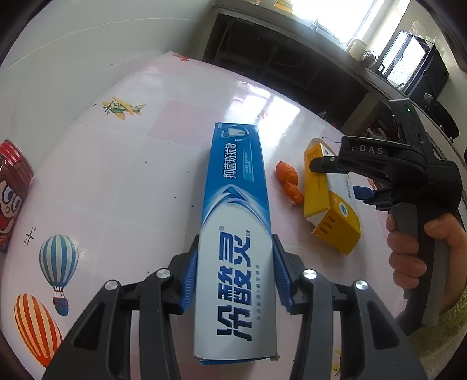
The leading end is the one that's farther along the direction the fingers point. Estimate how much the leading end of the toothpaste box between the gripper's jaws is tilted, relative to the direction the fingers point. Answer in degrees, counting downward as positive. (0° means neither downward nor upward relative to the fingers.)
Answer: -39
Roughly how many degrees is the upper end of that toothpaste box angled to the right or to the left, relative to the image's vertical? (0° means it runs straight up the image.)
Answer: Right by 1 degree
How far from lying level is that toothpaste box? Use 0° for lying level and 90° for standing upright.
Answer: 2 degrees
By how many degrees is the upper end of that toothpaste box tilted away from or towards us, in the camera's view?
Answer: Away by 34 degrees
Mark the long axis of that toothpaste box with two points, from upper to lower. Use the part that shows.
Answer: 237,122 and 233,365
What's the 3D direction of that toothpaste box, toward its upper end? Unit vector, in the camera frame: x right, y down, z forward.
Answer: (0.02, -0.79, 0.62)
